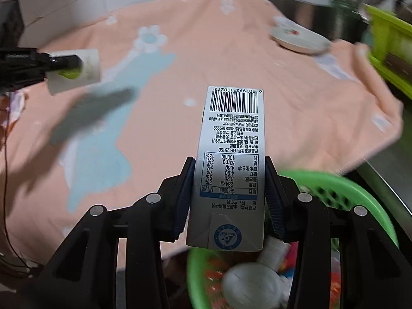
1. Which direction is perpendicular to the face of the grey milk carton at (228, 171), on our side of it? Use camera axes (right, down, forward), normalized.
x=-0.14, y=-0.31, z=-0.94
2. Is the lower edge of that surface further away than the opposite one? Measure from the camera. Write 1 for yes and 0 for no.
0
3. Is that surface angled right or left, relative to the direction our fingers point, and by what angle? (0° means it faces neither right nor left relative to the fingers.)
4 degrees left
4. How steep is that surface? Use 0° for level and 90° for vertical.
18 degrees
